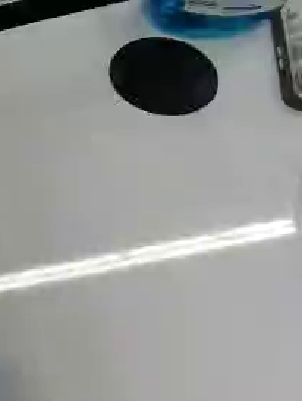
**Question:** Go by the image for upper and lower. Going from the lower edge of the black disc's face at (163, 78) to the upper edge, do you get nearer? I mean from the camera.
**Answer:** No.

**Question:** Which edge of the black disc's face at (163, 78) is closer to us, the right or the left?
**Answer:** Left.

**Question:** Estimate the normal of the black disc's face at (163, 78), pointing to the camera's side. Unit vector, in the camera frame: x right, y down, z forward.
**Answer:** (0.45, -0.53, -0.72)

